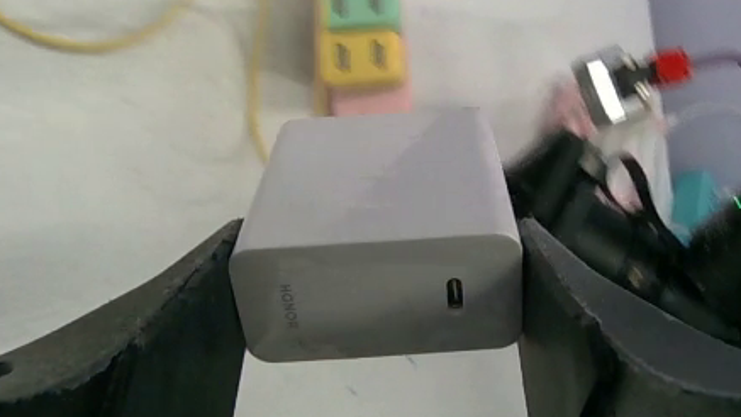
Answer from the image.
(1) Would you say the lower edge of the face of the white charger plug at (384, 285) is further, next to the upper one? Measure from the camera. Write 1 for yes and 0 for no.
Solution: 1
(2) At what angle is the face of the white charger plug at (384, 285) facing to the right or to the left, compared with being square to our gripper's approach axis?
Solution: 1 degree right.
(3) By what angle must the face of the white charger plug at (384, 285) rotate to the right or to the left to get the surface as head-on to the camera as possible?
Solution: Turn it 2 degrees right.
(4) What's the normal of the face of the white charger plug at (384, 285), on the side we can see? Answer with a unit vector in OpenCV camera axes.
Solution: [-0.05, 0.52, -0.85]
